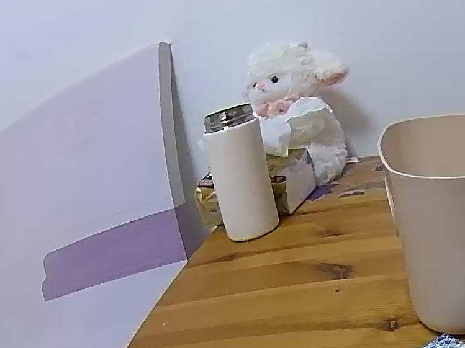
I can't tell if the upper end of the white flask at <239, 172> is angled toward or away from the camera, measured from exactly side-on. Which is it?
Toward
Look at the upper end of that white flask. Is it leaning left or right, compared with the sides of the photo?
Left
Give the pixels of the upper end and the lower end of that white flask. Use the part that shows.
<228, 107> and <253, 238>
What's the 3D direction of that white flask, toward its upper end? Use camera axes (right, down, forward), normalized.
[-0.24, -0.94, -0.24]
